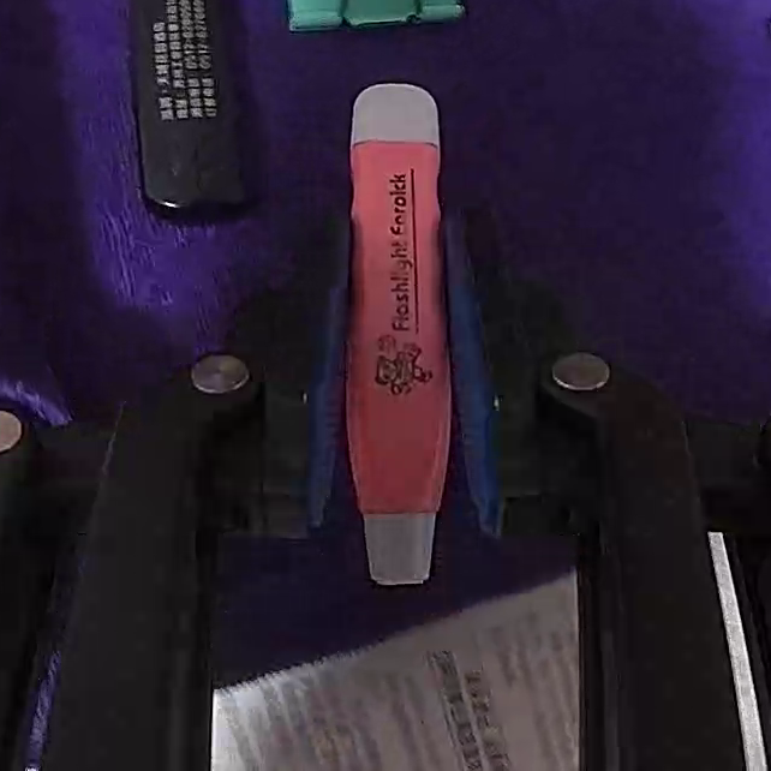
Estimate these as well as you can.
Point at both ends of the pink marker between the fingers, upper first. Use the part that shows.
column 394, row 84 and column 399, row 584
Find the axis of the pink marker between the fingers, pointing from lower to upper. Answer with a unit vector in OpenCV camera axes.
x=0.00, y=-1.00, z=0.04
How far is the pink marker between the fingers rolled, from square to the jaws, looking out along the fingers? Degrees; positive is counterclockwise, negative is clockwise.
1
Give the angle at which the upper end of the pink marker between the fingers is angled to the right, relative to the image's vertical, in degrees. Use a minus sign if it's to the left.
-1
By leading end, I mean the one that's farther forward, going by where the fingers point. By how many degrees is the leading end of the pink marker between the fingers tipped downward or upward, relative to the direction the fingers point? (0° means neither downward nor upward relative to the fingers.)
46° up.
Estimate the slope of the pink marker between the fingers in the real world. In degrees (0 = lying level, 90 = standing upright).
1°.
